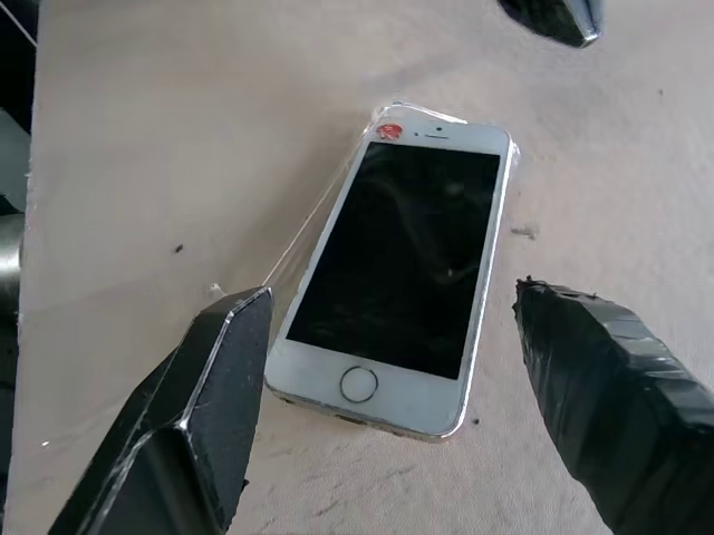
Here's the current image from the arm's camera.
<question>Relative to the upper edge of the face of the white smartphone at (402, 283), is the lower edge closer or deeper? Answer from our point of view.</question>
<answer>Closer</answer>
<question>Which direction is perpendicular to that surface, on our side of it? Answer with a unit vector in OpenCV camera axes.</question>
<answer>(-0.07, -0.53, -0.85)</answer>
